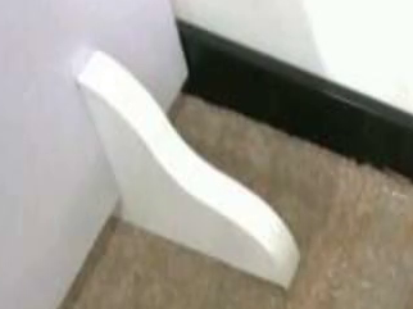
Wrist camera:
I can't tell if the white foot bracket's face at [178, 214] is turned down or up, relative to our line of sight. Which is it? Down
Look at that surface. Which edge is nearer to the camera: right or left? Right
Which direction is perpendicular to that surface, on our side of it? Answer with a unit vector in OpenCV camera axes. x=-0.48, y=0.62, z=-0.62
